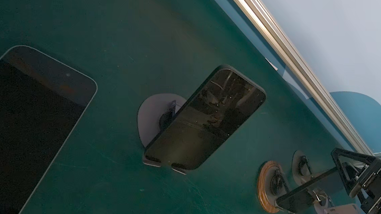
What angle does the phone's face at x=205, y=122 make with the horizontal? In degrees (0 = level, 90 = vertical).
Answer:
62 degrees
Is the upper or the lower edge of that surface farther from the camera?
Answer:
the lower edge
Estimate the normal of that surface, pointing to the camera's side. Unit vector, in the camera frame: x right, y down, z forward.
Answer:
(-0.02, 0.63, -0.78)
